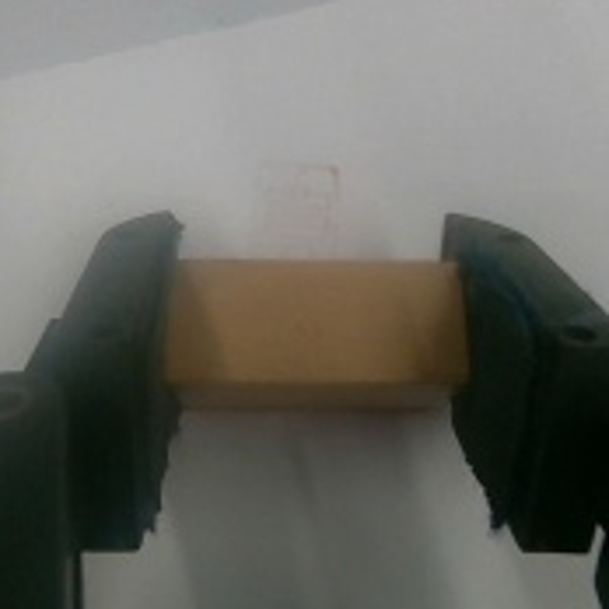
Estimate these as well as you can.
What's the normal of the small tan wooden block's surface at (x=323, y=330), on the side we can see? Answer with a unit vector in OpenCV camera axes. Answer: x=0.10, y=-0.30, z=-0.95
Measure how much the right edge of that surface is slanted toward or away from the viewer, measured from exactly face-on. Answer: away from the viewer by 7 deg
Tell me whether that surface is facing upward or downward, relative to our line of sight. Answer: upward
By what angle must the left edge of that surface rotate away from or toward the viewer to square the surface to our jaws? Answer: turn it away from the viewer by 1 deg
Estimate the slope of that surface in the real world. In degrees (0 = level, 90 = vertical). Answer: 3 deg
